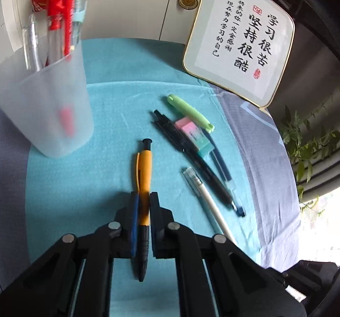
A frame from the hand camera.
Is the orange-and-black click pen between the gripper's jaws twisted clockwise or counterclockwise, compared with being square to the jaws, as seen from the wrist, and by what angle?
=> 0 deg
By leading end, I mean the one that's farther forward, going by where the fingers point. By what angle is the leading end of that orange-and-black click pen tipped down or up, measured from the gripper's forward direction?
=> 51 deg up
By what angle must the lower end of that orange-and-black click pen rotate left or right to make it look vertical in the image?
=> 0 deg
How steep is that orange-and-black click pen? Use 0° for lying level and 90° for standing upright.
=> 1 deg
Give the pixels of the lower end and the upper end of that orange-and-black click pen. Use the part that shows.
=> (143, 281) and (144, 138)
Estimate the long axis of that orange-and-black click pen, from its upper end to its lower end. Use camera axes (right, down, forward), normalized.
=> [0.06, 0.92, -0.40]
